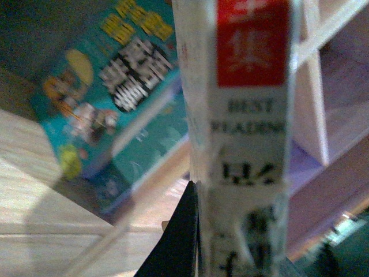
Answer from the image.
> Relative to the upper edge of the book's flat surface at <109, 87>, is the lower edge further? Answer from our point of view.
no
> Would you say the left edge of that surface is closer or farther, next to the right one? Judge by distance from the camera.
farther
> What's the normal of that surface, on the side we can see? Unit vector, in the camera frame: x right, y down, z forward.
[-0.38, -0.19, -0.90]
